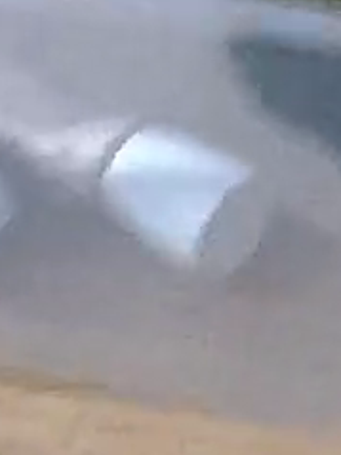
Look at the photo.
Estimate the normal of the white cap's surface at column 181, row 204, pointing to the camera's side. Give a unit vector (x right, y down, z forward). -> x=-0.15, y=0.64, z=-0.75
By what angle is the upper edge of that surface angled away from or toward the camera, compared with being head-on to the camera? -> Toward by 40 deg
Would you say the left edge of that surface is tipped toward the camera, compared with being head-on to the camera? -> No
